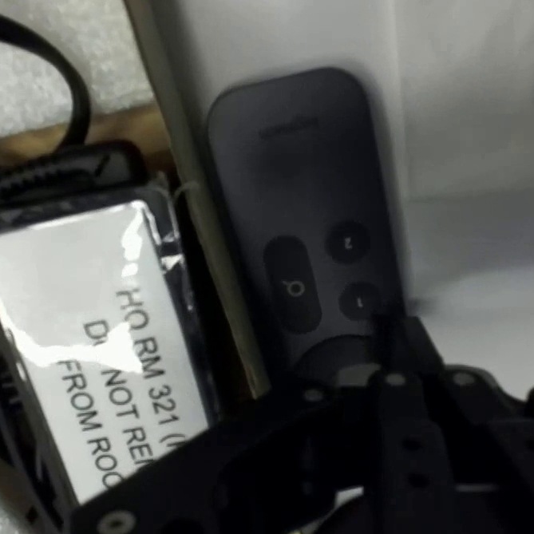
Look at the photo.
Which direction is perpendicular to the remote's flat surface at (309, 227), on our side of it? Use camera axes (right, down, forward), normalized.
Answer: x=0.00, y=0.34, z=-0.94
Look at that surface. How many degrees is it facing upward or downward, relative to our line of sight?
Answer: Down by 16 degrees
